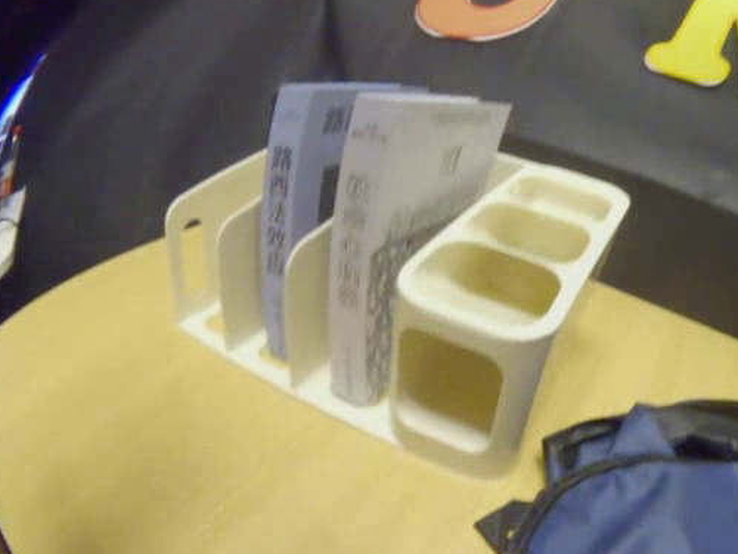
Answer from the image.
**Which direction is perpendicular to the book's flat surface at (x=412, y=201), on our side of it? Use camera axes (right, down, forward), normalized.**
x=0.81, y=0.31, z=-0.50

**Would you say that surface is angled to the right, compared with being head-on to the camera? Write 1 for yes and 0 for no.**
1

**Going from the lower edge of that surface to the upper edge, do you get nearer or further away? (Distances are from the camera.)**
Nearer

